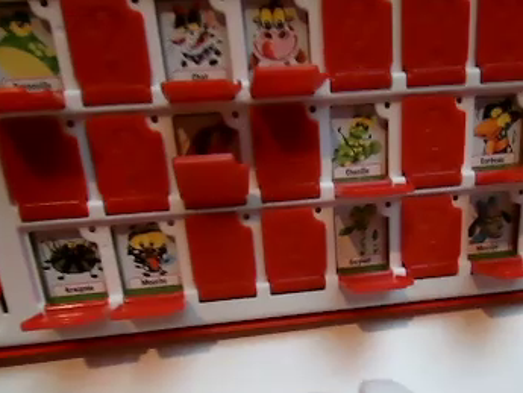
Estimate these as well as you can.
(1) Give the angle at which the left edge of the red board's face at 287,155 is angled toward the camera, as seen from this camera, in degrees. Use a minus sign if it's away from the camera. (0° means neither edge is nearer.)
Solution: 8
